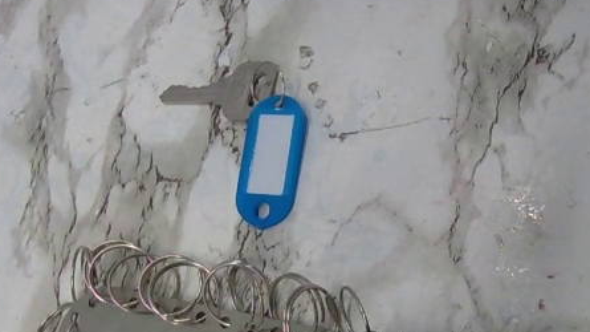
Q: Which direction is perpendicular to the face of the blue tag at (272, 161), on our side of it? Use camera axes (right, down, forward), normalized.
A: (-0.43, -0.33, -0.84)
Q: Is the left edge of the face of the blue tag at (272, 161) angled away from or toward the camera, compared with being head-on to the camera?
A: away
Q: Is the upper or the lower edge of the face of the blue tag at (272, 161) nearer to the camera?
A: lower
